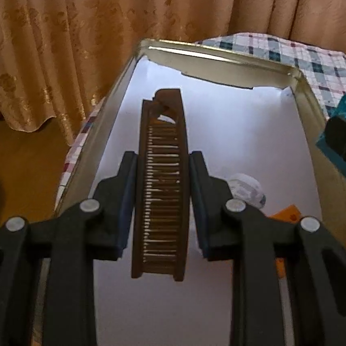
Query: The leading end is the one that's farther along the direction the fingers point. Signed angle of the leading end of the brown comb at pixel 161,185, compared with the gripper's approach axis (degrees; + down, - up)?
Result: -36
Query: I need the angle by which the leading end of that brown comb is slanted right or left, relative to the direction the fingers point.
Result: 2° right
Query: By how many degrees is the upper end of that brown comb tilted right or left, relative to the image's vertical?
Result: 1° right
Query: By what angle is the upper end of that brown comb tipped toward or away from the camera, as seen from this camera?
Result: 22° away from the camera
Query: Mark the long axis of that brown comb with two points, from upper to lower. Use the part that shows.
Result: 163,88 and 159,280
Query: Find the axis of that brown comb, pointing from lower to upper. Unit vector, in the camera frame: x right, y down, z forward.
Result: (0.00, -0.93, 0.37)
